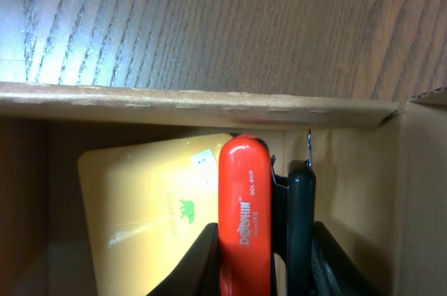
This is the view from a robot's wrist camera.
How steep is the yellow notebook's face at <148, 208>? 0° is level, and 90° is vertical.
2°
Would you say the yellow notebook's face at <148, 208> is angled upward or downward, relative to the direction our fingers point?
Up
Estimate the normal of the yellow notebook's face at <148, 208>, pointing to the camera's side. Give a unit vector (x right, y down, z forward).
(0.01, 0.03, -1.00)
